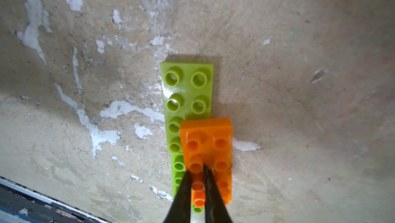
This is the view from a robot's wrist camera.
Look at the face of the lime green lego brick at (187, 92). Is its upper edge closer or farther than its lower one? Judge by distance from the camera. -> closer
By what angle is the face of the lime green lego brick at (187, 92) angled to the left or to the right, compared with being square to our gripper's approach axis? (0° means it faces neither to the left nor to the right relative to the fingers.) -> left by 3°
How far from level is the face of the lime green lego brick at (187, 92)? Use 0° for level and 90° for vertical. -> 3°
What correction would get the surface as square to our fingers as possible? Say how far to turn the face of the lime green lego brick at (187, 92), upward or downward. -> turn it down by 5°
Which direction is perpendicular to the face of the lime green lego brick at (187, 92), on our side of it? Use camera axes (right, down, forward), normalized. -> x=-0.06, y=0.44, z=-0.90
